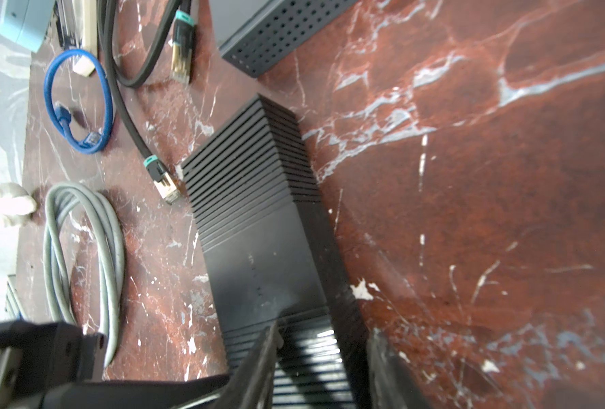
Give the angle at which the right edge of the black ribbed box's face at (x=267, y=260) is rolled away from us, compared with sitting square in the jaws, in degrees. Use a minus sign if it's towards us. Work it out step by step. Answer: Normal (right, down, forward): (-0.53, -0.02, -0.85)
Line between the fingertips: (1.00, 0.00, -0.06)
Result: -28
